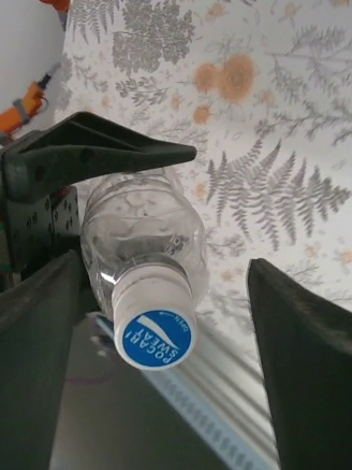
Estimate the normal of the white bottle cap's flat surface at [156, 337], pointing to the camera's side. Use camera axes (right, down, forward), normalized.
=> (0.08, 0.39, -0.92)
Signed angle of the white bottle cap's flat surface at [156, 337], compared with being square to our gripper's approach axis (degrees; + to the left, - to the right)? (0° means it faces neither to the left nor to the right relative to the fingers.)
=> -5
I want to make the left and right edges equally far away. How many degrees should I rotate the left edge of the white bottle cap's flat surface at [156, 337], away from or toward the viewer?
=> turn it 3 degrees away from the viewer
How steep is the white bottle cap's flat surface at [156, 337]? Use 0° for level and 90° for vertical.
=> 54 degrees
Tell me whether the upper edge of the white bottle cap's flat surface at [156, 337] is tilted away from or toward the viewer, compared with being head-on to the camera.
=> toward
